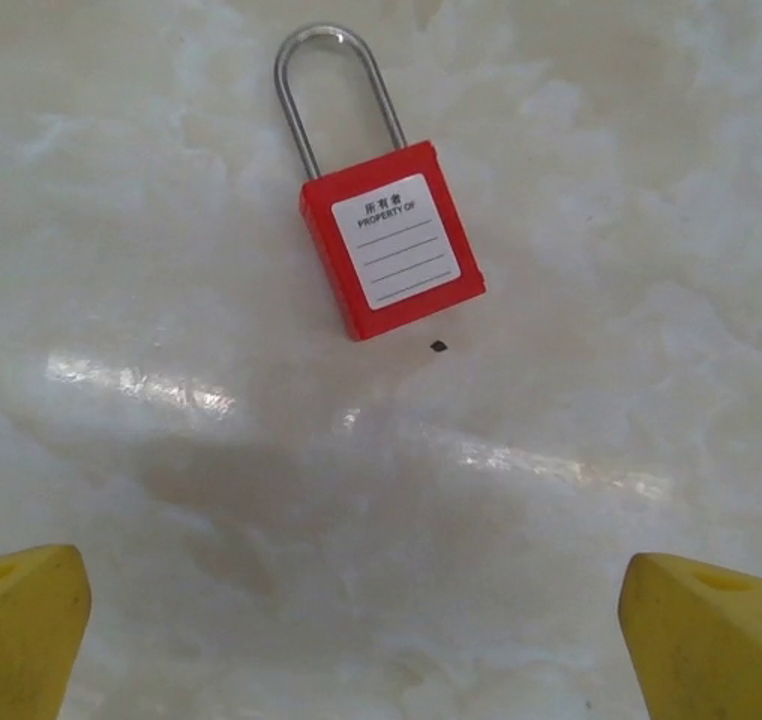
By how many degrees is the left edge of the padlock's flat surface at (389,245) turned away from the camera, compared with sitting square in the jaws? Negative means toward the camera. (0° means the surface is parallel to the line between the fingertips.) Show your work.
Normal (right, down, forward): x=0.19, y=0.01, z=-0.98
Line between the fingertips: x=1.00, y=0.01, z=0.05
Result: -8
